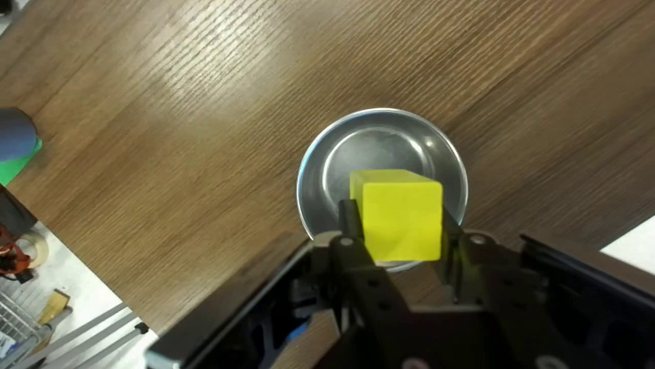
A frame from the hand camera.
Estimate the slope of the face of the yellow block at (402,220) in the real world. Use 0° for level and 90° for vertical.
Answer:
17 deg
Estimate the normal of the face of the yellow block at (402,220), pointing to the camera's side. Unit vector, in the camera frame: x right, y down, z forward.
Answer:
(0.04, -0.02, -1.00)
